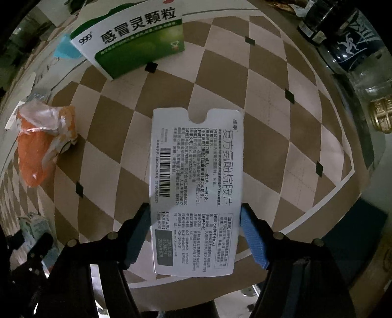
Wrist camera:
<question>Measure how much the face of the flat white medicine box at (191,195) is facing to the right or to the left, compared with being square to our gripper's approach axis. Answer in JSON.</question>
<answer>{"direction": "right", "degrees": 1}</answer>
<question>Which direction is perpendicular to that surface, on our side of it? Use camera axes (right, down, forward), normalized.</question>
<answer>[0.02, -0.08, -1.00]</answer>
